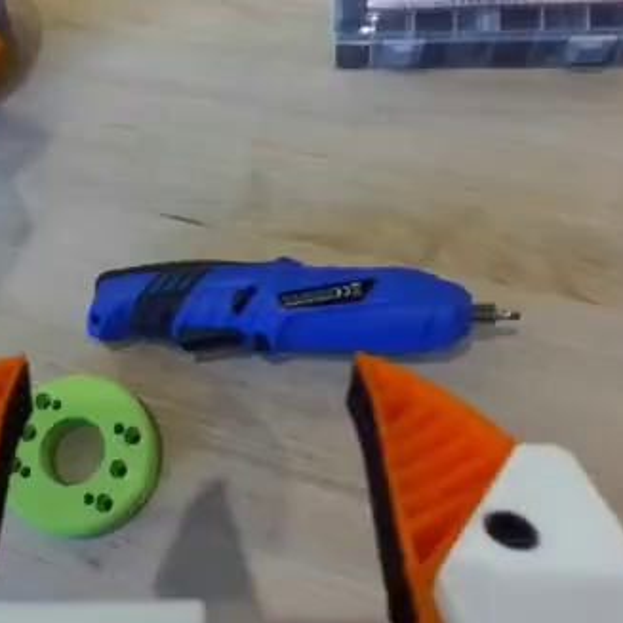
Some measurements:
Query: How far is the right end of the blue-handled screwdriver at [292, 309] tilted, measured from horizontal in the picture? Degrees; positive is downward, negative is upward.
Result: 2
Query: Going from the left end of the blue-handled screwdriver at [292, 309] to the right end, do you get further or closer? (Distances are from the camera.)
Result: closer
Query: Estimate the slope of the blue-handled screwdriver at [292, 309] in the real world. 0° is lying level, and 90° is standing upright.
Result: 5 degrees
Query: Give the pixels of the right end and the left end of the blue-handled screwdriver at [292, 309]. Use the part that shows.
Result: [519, 316] and [88, 303]
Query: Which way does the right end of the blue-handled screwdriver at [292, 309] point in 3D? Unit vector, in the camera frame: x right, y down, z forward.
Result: (0.99, 0.03, -0.13)
